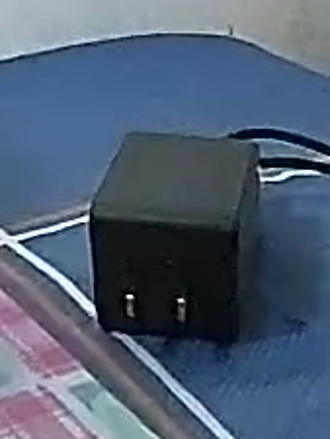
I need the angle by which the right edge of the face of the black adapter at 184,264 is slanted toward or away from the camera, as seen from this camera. toward by 6°
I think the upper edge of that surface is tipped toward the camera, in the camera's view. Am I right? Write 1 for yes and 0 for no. 1
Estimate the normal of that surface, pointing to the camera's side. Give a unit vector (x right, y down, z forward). x=-0.11, y=0.39, z=-0.92
